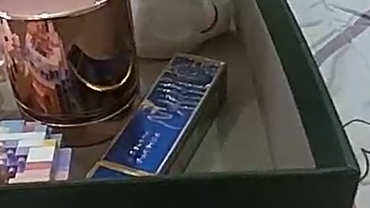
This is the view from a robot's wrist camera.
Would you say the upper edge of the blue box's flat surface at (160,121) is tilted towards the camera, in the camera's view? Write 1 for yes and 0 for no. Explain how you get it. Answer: Normal (right, down, forward): (0.04, -0.78, -0.63)
Result: 0
